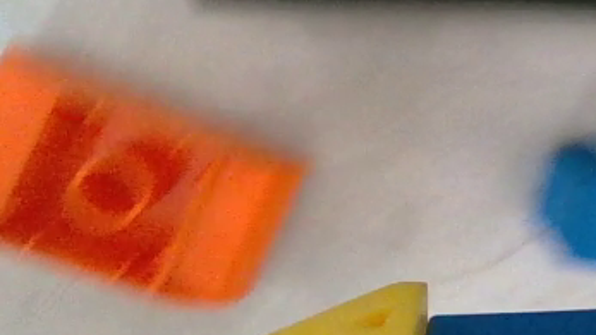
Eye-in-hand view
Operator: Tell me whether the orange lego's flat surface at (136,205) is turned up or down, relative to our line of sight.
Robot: Down.
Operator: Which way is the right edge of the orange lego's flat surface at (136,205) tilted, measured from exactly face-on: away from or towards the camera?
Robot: Towards the camera.
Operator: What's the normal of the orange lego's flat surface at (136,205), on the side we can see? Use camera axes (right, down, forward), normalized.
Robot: (-0.08, 0.21, -0.97)
